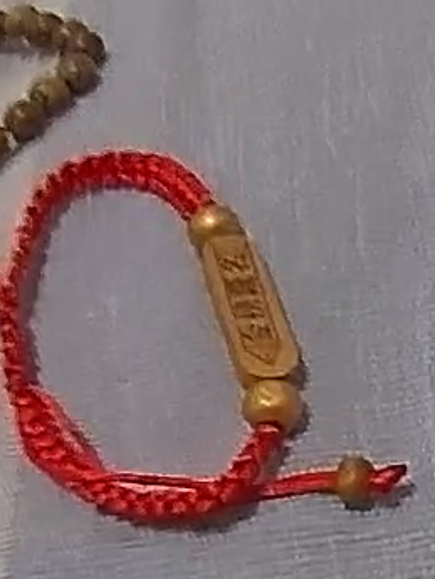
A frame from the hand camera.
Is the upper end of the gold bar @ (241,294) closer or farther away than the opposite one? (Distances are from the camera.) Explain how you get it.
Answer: Ends: upper (206,206); lower (278,383)
Axis, lower to upper (right, down, forward): x=-0.29, y=-0.70, z=0.65
Result: Farther away.
